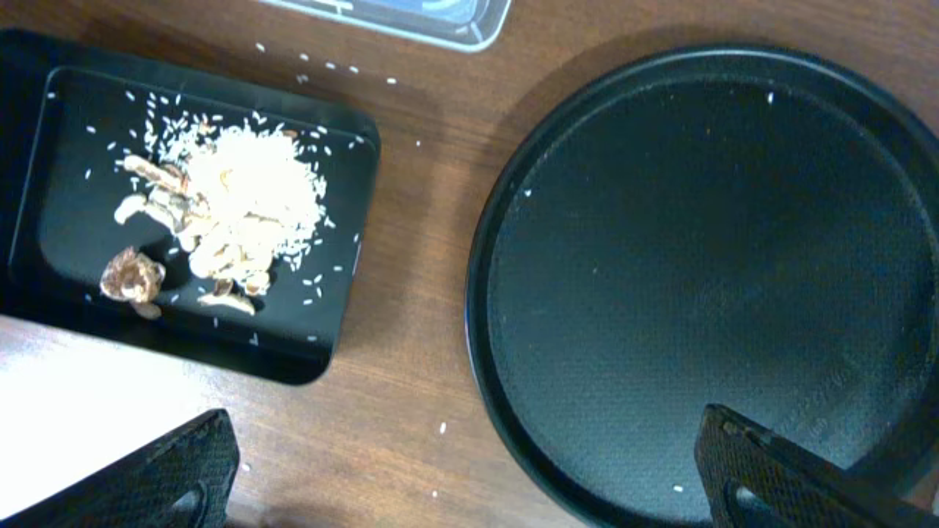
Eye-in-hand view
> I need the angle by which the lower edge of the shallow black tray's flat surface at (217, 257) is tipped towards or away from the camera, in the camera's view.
away by 1°
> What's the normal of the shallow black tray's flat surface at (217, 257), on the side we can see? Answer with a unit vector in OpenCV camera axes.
[-0.01, 0.03, -1.00]
